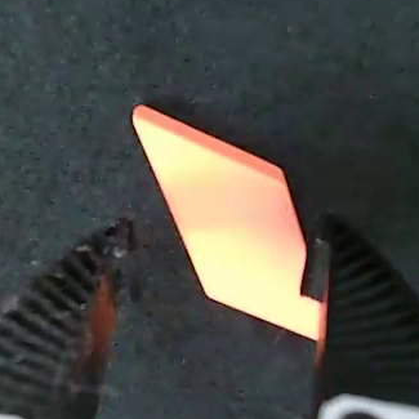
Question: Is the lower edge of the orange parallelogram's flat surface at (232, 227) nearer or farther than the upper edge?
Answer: Farther.

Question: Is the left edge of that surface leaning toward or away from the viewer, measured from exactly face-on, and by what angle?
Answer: Toward by 2°.

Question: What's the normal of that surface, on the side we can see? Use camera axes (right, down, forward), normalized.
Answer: (0.00, 0.59, -0.81)

